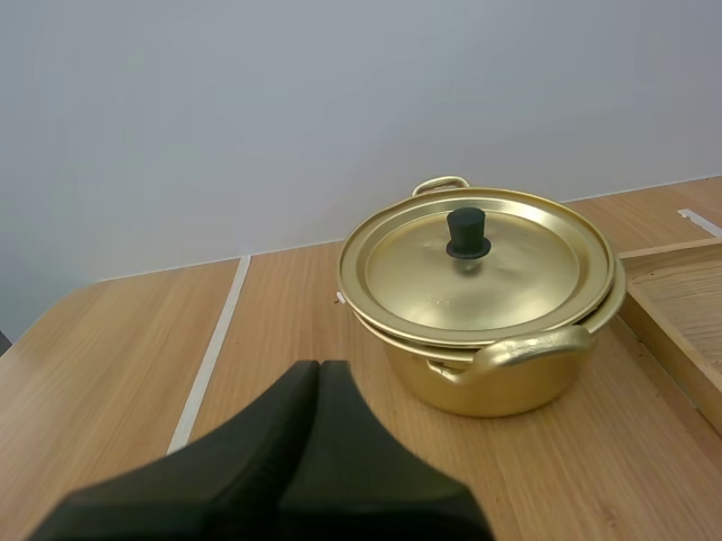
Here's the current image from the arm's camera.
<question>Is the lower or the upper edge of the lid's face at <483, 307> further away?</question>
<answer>The upper edge</answer>
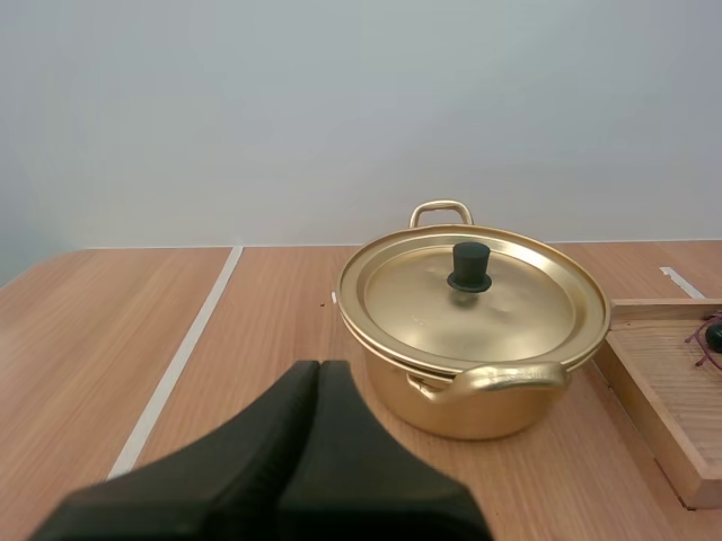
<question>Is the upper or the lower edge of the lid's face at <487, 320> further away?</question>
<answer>The upper edge</answer>
